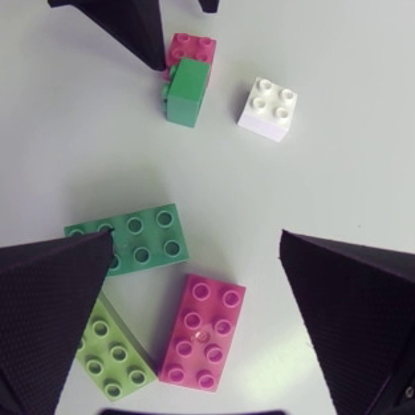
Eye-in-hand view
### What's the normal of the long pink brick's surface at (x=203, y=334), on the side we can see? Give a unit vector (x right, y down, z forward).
(0.14, -0.19, -0.97)

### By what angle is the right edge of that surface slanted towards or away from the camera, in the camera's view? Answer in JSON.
{"direction": "away", "degrees": 8}

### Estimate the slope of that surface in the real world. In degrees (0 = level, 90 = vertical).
1 degree

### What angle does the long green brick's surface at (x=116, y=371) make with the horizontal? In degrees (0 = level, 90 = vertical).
4 degrees

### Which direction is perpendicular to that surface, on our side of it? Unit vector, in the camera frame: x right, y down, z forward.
(0.20, -0.23, -0.95)

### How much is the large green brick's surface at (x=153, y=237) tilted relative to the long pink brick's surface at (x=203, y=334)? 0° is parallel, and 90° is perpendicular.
3 degrees

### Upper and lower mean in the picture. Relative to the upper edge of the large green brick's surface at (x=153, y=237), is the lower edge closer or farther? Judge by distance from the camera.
closer

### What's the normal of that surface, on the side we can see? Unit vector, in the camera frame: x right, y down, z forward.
(0.14, -0.25, -0.96)

